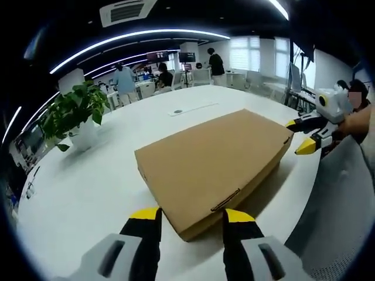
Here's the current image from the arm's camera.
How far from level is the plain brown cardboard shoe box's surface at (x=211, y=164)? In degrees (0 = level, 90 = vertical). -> 1 degree
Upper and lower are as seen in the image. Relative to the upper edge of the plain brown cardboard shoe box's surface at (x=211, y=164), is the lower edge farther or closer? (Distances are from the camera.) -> Closer
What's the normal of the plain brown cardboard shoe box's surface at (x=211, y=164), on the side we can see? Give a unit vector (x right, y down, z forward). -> [-0.10, -0.82, -0.56]
